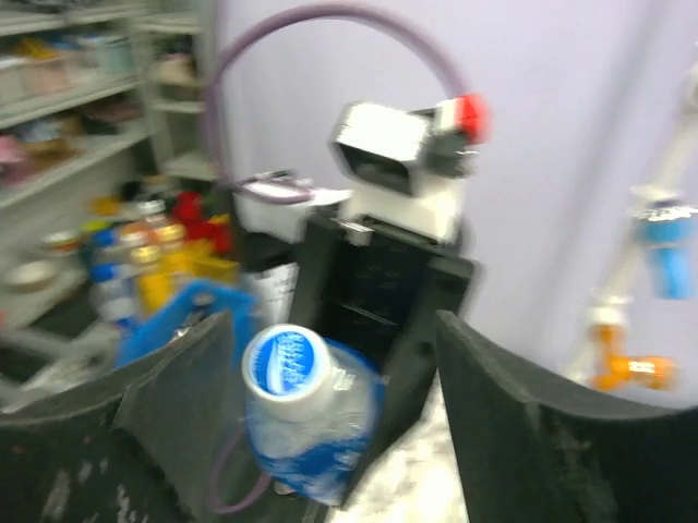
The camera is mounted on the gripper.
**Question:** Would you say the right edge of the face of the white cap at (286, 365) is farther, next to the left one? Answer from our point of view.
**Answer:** No

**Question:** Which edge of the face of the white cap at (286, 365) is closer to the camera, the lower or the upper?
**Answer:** Lower

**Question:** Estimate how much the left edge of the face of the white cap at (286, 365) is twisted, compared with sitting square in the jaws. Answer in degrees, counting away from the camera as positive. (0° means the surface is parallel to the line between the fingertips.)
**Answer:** 5

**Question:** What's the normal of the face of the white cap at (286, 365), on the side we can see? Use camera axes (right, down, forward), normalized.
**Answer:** (-0.11, -0.50, -0.86)

